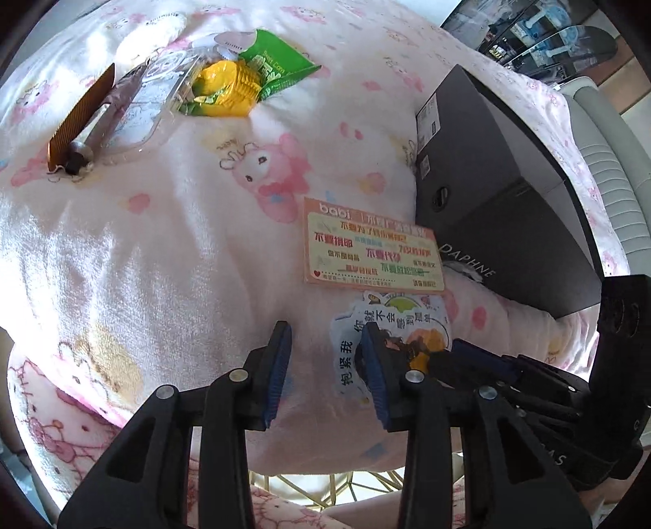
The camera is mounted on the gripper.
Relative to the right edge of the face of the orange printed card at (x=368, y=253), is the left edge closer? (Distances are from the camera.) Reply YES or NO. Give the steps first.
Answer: Normal (right, down, forward): x=0.39, y=-0.30, z=-0.87
Result: YES
